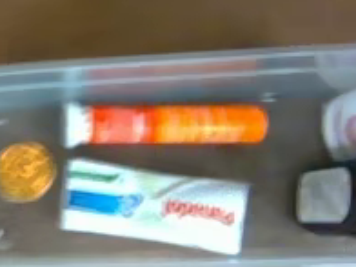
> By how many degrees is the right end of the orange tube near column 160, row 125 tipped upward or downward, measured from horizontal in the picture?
0°
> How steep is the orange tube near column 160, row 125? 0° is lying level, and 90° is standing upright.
0°
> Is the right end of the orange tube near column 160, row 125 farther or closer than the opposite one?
farther
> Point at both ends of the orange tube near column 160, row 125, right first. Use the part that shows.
column 267, row 125 and column 64, row 125
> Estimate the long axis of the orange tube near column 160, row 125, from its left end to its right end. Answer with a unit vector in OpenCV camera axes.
[0.96, 0.01, 0.28]
